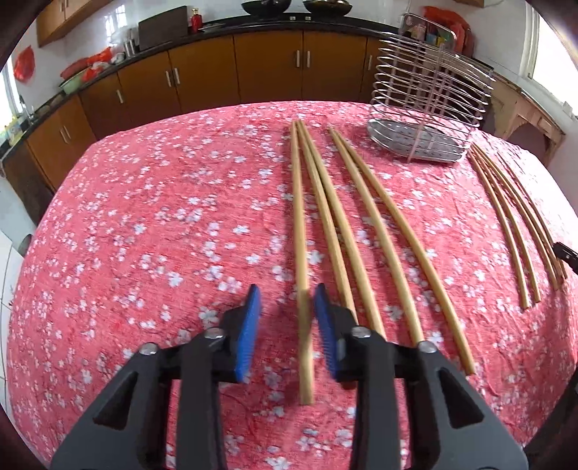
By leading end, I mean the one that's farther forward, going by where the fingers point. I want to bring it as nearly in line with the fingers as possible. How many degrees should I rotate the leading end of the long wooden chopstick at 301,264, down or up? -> Turn it down by 40 degrees
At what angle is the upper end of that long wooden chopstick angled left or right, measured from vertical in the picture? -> Left by 3 degrees
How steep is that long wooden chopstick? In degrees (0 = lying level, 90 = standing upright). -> 0 degrees
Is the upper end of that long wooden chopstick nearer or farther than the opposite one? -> Farther
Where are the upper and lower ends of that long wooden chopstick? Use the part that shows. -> 293,122 and 306,404
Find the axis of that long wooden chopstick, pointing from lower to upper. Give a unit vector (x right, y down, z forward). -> x=-0.02, y=-0.82, z=0.57
